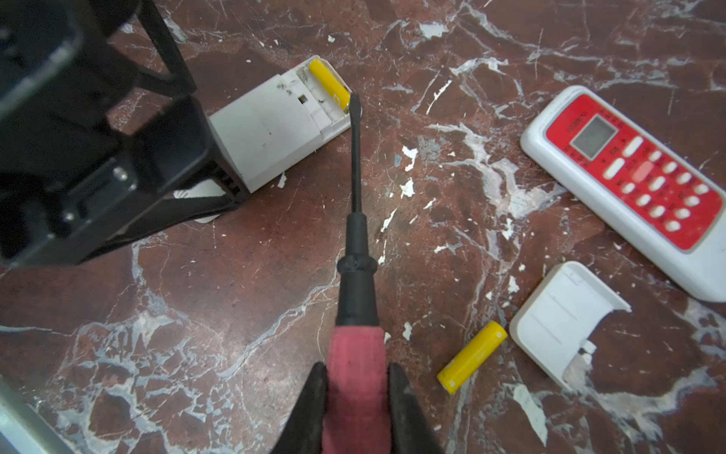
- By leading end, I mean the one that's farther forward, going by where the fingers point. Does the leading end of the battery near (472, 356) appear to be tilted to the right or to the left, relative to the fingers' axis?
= to the right
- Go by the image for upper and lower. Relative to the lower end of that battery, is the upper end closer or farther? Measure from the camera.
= farther
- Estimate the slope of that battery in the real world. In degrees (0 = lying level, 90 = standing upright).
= 0°
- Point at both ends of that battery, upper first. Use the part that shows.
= (501, 326) and (443, 387)
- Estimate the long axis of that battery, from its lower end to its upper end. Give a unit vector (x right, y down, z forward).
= [0.76, -0.63, 0.17]
